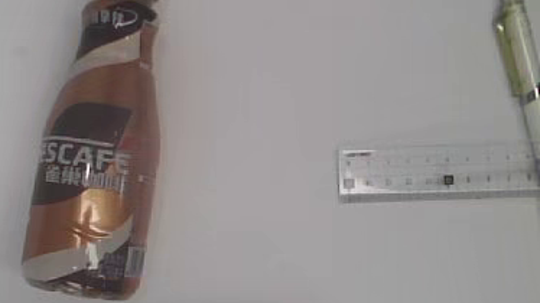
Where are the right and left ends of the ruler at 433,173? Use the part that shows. 538,167 and 338,178
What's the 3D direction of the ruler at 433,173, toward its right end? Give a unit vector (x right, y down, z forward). (0.97, -0.05, 0.25)
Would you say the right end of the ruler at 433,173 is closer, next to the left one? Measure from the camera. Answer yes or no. No.
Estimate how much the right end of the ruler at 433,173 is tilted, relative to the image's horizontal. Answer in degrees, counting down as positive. -3
